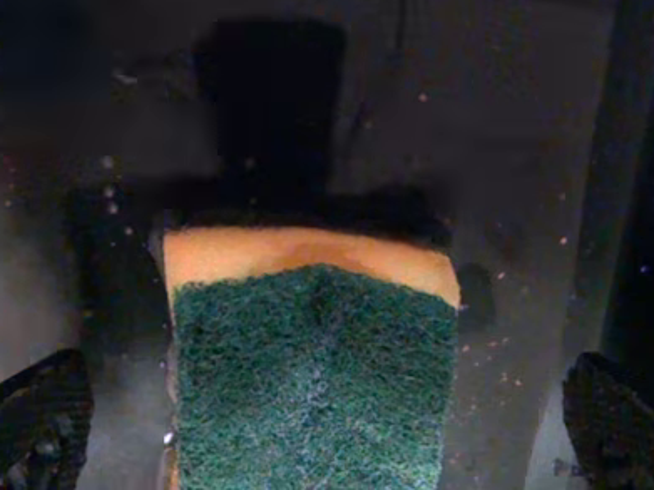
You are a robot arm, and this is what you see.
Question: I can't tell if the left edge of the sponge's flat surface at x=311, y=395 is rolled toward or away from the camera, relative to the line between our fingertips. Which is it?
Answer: Toward.

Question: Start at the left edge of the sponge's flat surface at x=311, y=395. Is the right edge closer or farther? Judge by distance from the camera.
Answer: Farther.

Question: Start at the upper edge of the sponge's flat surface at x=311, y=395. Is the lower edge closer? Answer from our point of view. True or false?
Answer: False.

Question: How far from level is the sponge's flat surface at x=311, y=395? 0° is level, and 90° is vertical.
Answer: 5°.

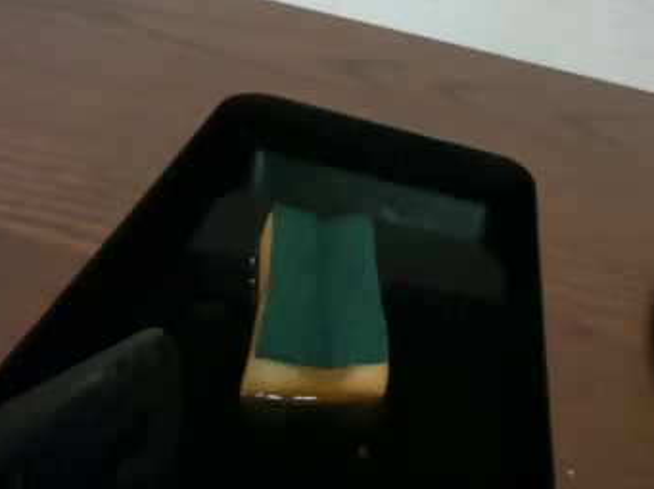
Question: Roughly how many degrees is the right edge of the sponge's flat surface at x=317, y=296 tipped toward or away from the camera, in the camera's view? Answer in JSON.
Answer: {"direction": "away", "degrees": 8}

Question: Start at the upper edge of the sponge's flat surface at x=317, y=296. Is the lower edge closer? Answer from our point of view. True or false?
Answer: True.

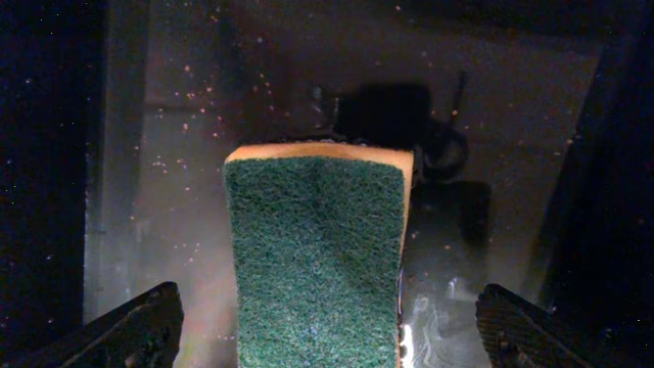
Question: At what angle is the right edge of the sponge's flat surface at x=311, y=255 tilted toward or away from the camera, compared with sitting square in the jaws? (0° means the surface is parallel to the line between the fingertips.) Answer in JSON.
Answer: {"direction": "toward", "degrees": 6}

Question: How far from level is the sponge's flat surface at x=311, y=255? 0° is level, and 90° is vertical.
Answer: 2°.

